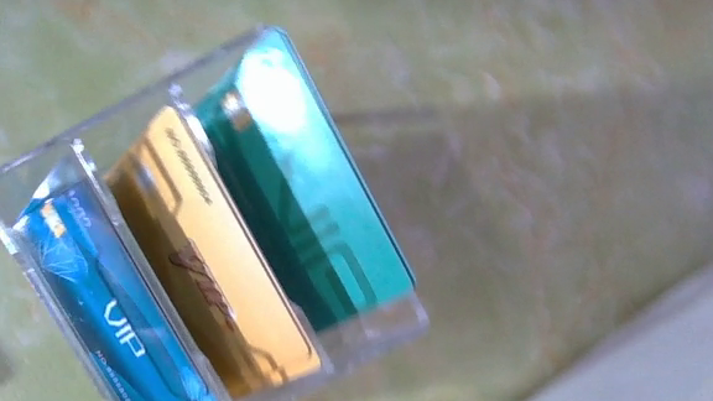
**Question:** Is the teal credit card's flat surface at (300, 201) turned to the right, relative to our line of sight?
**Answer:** no

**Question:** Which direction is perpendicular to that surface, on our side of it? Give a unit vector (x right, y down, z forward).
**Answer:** x=-0.47, y=0.14, z=-0.87

